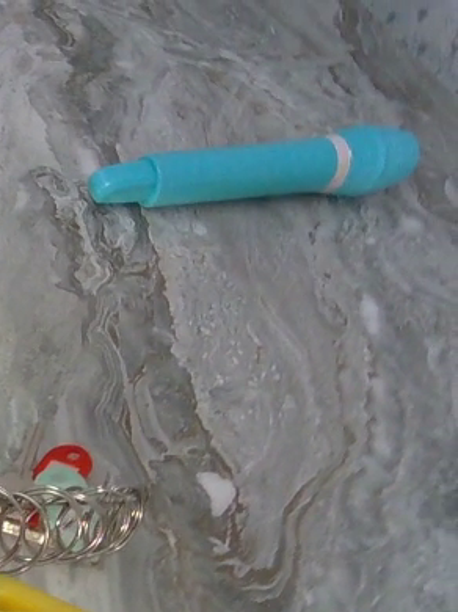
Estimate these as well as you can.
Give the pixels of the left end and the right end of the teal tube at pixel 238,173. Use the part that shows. 90,188 and 418,156
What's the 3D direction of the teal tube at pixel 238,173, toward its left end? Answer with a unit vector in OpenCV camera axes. [-0.80, 0.11, -0.59]
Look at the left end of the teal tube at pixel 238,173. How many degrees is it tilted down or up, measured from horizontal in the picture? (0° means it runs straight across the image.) 6° down
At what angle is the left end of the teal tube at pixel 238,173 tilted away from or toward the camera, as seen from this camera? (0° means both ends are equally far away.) 40° toward
